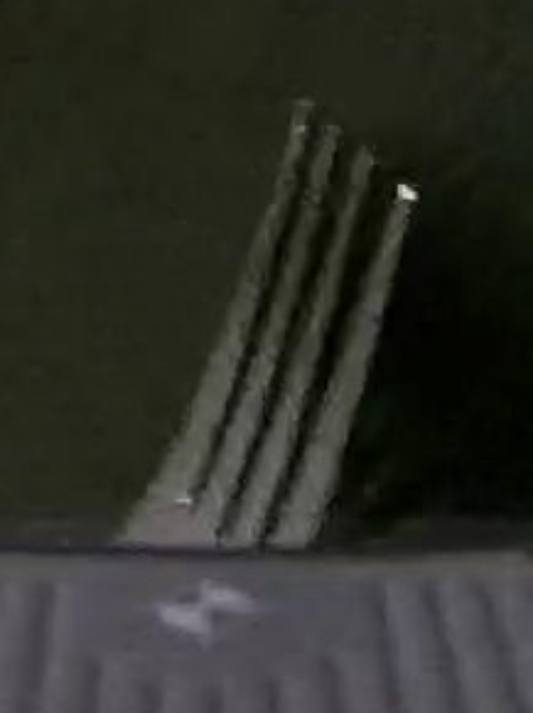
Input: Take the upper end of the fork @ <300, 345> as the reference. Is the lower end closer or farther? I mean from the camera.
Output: closer
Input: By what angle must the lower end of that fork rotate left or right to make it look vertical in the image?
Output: turn it right by 16 degrees
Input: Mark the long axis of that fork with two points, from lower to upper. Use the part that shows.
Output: <234, 569> and <363, 118>
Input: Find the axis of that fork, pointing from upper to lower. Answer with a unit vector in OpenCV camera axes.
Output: x=-0.25, y=0.86, z=-0.45
